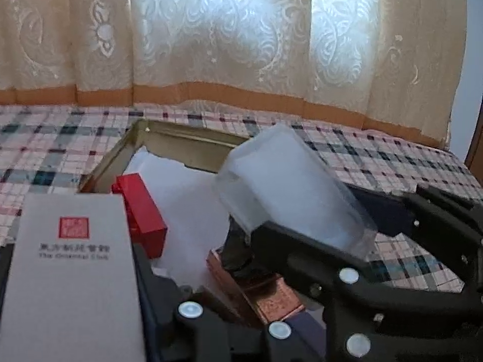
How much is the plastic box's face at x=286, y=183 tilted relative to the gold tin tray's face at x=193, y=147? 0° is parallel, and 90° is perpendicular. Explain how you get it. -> Normal (right, down, forward): (0.40, -0.58, -0.71)
Other normal: (0.00, 0.45, -0.89)
Result: 68 degrees.
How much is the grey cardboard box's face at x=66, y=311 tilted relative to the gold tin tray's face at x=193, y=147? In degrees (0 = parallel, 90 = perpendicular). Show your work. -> Normal (right, down, forward): (0.34, -0.79, -0.52)
Other normal: (0.00, 0.45, -0.89)
Result: 84 degrees.
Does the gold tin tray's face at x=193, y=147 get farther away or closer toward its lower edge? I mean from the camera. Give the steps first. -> Normal (right, down, forward): (0.00, 0.45, -0.89)
Result: Farther away.
